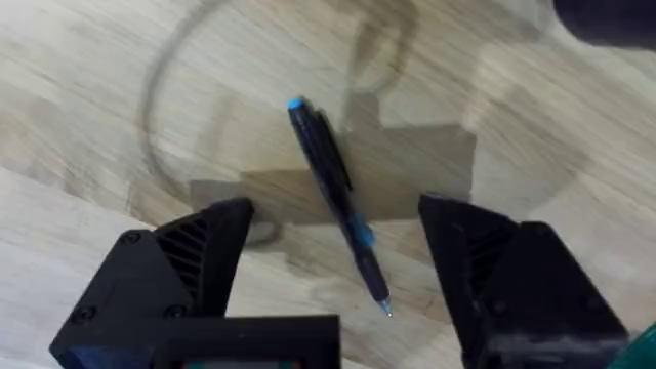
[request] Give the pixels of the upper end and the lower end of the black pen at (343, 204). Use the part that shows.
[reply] (298, 97) and (389, 316)
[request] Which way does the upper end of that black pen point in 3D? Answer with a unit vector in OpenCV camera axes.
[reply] [-0.35, -0.84, -0.41]
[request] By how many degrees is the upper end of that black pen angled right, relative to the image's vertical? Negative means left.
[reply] -22
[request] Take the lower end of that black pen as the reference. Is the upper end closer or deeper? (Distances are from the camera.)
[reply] Closer
